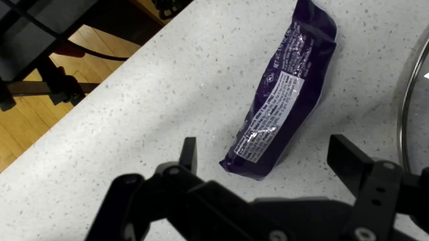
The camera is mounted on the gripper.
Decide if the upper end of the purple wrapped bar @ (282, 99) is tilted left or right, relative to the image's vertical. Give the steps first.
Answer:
Ends: upper (326, 5); lower (244, 180)
Result: right
